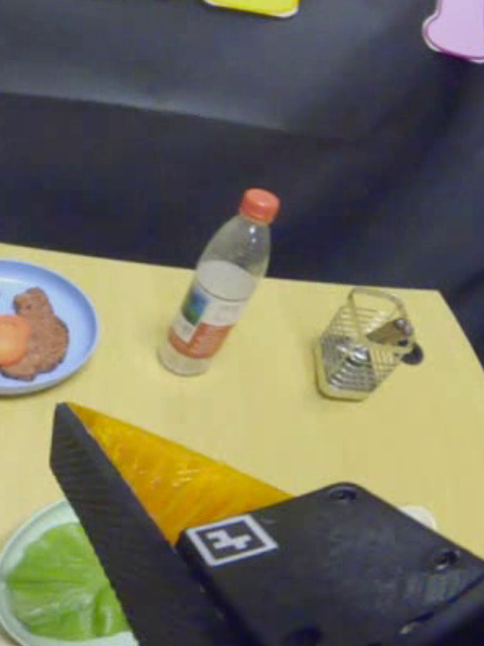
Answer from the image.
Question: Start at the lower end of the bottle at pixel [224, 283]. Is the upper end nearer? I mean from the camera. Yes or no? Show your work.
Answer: Ends: upper [264, 190]; lower [176, 372]
Axis, lower to upper (right, down, forward): (0.38, -0.77, -0.52)
Result: yes

